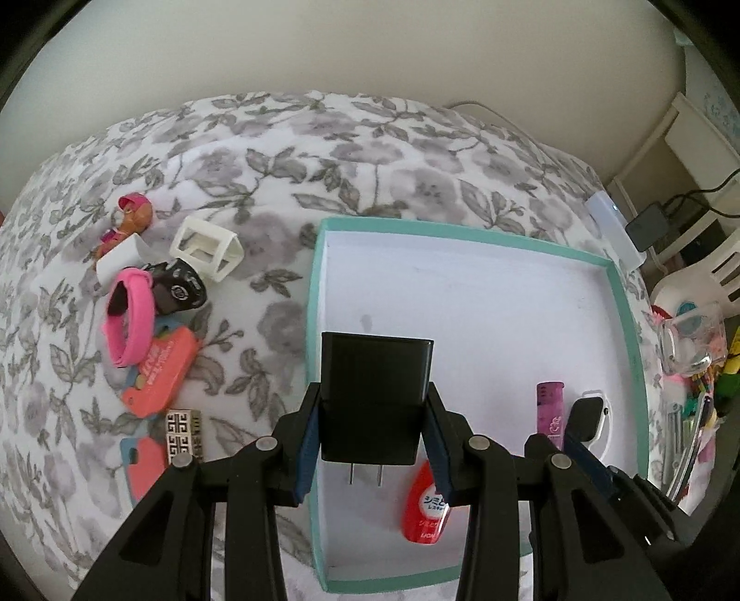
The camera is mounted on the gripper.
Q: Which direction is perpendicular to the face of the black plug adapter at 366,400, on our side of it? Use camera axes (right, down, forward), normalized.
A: (0.00, -0.02, -1.00)
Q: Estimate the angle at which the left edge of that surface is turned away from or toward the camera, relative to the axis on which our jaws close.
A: away by 1 degree
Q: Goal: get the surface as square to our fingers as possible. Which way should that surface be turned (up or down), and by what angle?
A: turn it down by 13 degrees
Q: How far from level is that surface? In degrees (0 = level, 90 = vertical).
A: 24 degrees
